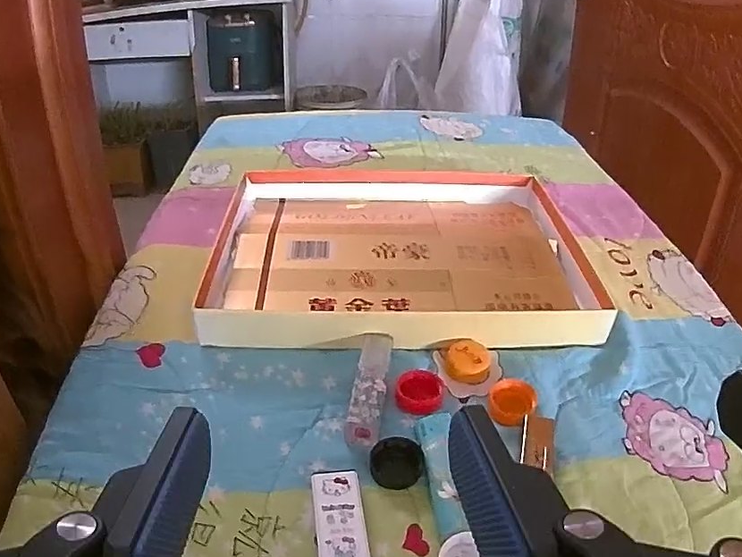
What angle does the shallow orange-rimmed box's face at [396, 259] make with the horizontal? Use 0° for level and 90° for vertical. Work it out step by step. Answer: Normal (right, down, forward): x=0.02, y=-0.80, z=-0.59
Up: x=0.04, y=-0.82, z=-0.57
Result: 2°.
